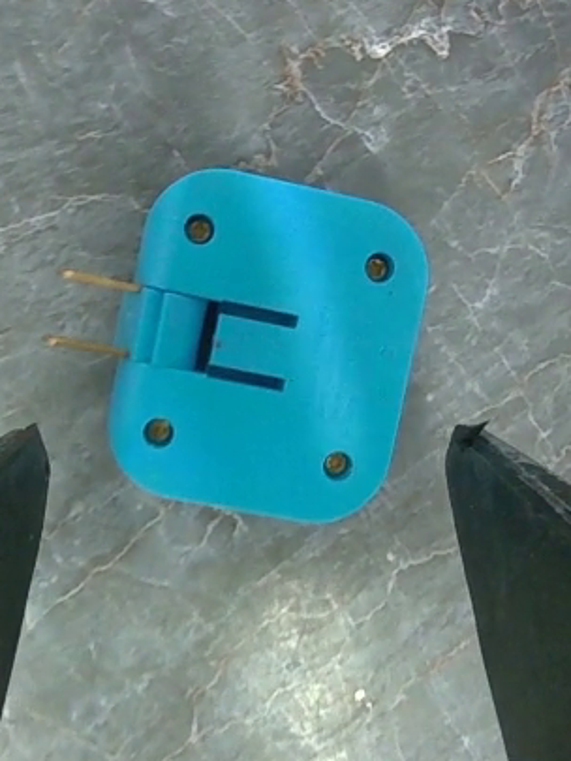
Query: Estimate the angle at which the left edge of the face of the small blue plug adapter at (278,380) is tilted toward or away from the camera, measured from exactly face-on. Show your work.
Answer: Normal (right, down, forward): (0.15, 0.10, -0.98)
Result: 8° toward the camera
